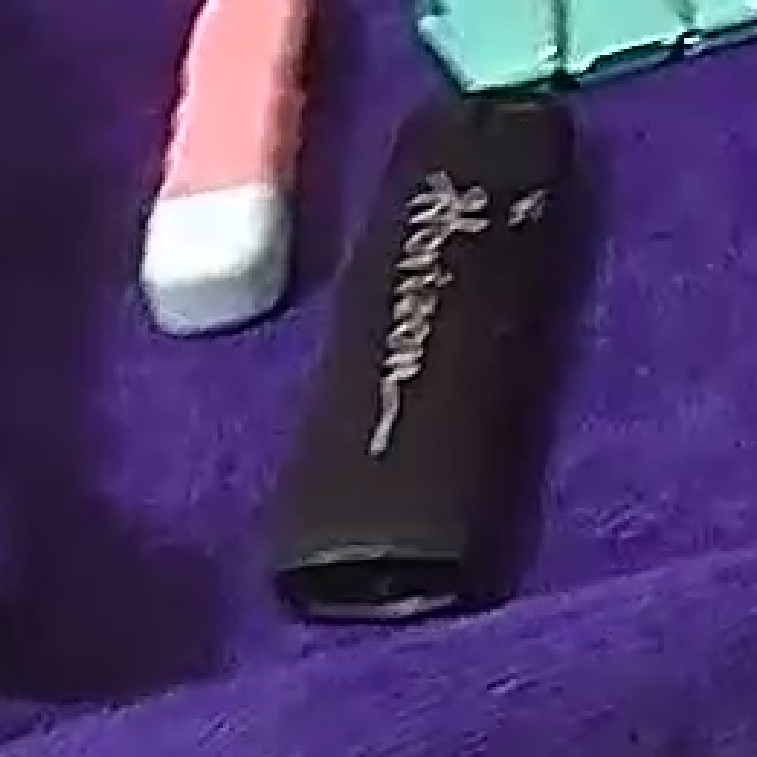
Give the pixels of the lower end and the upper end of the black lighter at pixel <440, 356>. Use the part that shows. <378, 630> and <514, 86>
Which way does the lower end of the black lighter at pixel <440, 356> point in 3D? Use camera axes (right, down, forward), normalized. x=-0.17, y=0.69, z=-0.71
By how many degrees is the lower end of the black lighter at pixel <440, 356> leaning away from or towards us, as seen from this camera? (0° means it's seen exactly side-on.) 48° towards
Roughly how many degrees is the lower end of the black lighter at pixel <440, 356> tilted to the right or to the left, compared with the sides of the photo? 14° left
